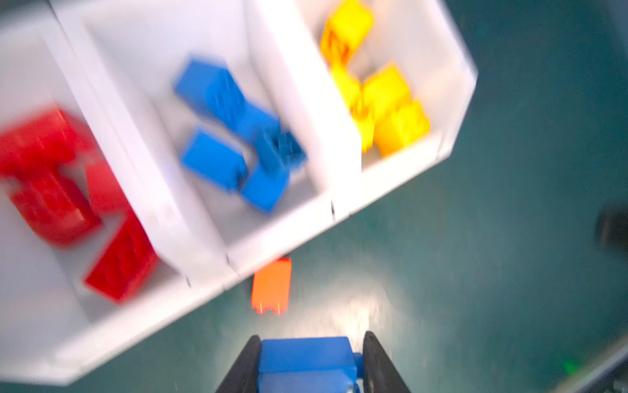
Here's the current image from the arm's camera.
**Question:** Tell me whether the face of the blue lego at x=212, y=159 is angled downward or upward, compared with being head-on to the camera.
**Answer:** Up.

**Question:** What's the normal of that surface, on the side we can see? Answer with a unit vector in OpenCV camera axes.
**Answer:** (0.13, -0.16, -0.98)

